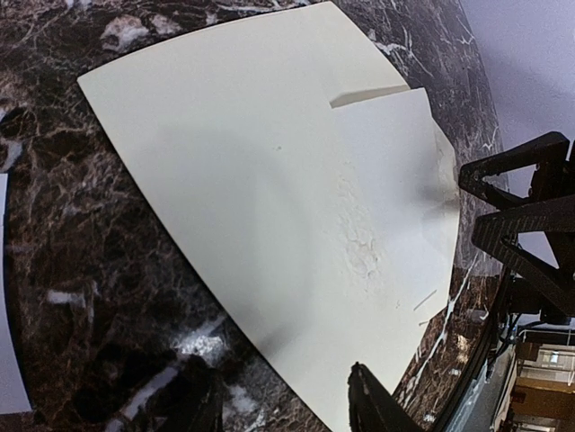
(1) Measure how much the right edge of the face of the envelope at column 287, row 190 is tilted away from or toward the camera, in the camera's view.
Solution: 39 degrees away from the camera
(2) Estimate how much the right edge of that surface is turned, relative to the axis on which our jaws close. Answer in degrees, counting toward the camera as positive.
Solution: -39
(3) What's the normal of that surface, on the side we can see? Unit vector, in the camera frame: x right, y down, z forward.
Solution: [0.63, -0.04, -0.77]
